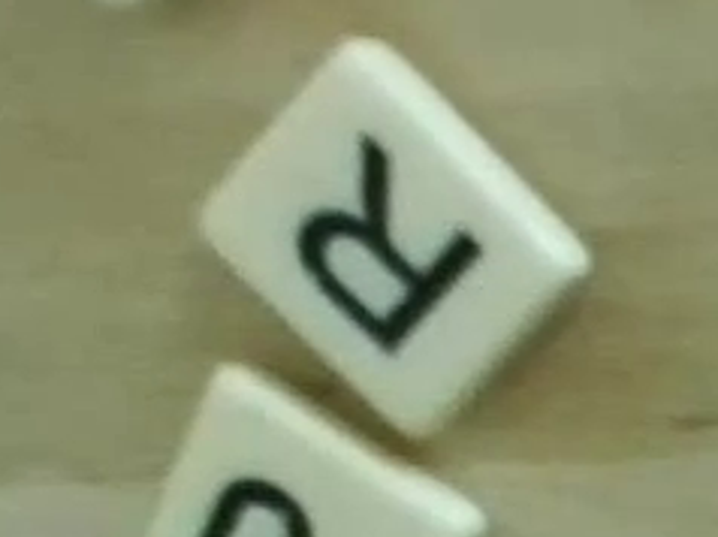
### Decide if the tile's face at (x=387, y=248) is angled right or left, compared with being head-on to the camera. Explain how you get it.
Normal (right, down, forward): [-0.53, 0.12, -0.84]
Result: Left.

